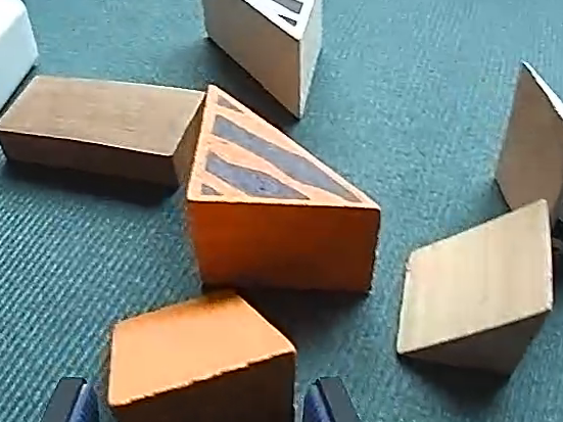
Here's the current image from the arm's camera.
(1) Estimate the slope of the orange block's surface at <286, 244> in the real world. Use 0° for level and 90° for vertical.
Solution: 87°
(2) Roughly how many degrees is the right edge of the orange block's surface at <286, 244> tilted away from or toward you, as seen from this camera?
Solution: Toward by 4°
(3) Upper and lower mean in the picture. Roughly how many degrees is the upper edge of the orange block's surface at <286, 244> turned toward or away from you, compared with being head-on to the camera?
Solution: Toward by 49°
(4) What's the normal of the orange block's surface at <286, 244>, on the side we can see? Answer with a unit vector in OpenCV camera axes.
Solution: [-0.05, 0.72, -0.70]
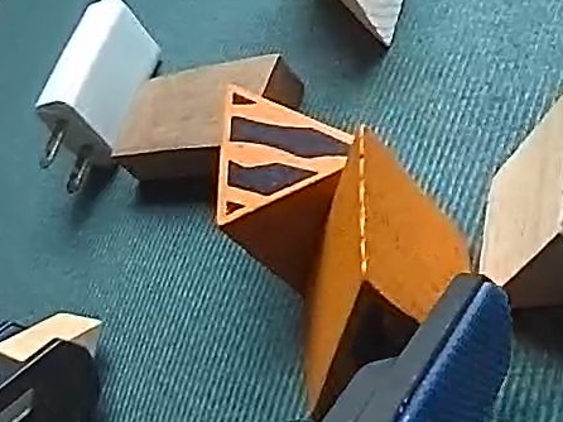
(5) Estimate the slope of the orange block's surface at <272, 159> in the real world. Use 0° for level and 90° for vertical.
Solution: 1°
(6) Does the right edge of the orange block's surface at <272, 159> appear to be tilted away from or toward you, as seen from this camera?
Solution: Toward
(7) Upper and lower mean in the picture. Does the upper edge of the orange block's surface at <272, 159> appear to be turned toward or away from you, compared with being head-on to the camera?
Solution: Away
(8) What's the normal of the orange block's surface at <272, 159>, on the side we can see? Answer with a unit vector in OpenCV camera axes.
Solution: [-0.59, -0.50, -0.64]
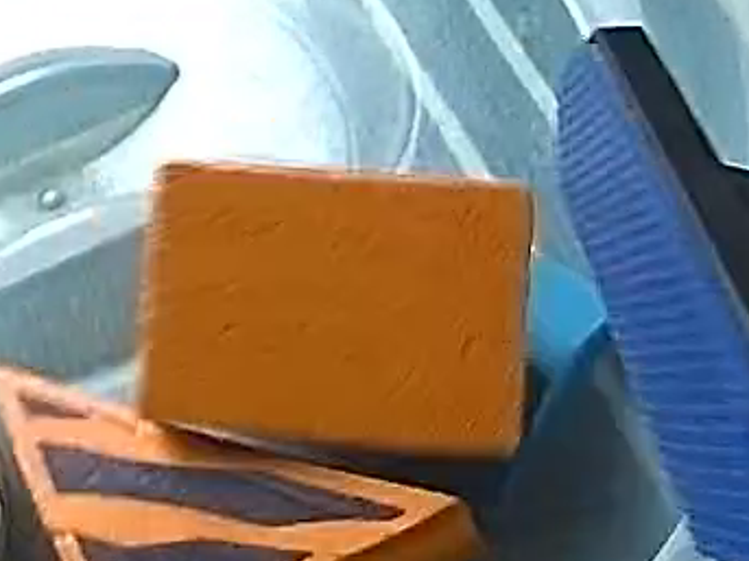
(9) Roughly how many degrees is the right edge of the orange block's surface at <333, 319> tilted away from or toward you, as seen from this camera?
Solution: Toward by 4°
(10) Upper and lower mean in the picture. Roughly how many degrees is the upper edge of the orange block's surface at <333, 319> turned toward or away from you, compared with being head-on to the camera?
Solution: Toward by 4°
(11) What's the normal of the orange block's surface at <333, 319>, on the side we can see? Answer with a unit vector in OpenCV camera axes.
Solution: [-0.04, 0.04, -1.00]
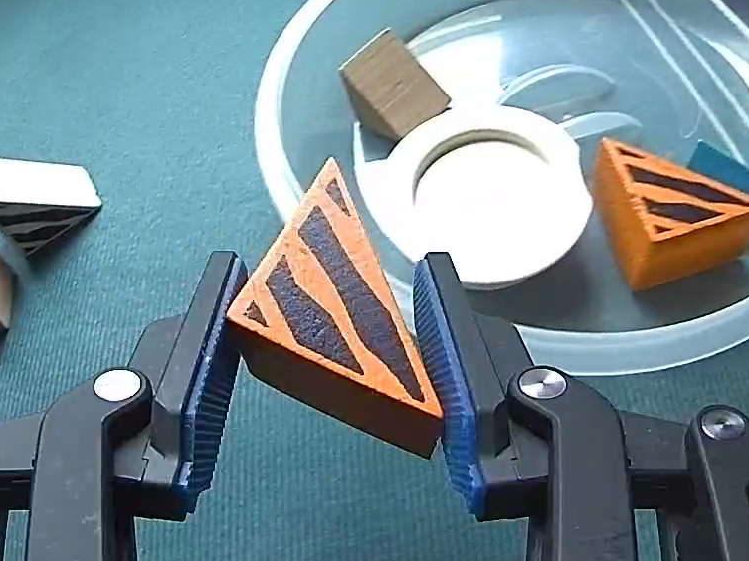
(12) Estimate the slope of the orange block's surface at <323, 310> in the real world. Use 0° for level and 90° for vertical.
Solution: 10°
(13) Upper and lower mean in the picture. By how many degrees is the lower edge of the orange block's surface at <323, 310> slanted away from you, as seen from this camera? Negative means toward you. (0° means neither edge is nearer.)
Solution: -30
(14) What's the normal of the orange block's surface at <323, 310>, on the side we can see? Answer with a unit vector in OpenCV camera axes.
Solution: [0.03, -0.54, -0.84]
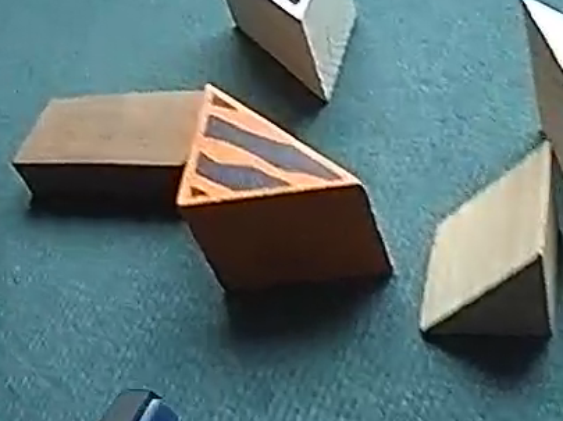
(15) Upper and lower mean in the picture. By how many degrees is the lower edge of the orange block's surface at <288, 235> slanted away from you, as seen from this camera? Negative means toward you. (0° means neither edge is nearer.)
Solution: 48
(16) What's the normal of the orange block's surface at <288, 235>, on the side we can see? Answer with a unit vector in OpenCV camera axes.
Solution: [-0.12, 0.72, -0.68]
